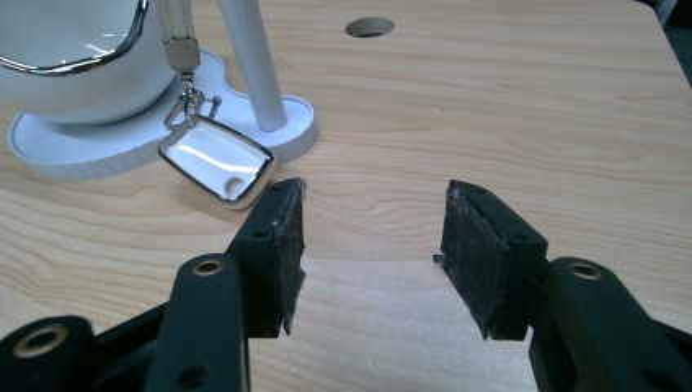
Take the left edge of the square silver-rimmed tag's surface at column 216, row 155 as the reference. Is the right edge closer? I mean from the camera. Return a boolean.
true
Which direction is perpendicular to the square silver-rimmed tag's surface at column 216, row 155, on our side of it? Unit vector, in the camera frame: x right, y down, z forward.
(-0.14, -0.30, -0.94)
